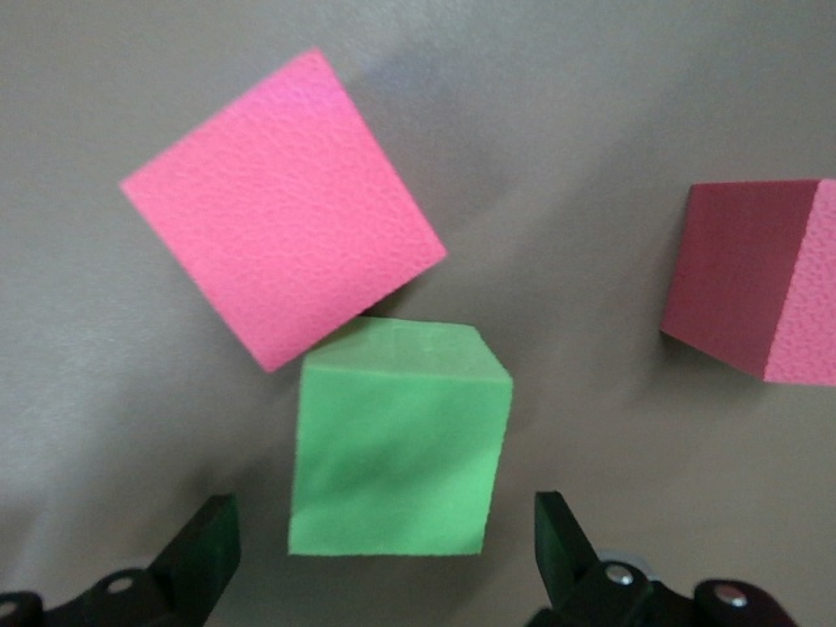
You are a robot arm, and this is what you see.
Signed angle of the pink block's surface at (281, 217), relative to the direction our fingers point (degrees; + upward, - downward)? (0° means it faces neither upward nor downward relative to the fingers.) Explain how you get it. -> Normal (right, down, forward): [0.08, 0.23, -0.97]
Fingers: [0.00, -0.11, 0.99]
Result: -7
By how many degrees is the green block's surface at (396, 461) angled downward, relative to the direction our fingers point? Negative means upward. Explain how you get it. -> Normal (right, down, forward): [0.05, 0.24, -0.97]
Fingers: [0.00, -0.11, 0.99]
Result: 7
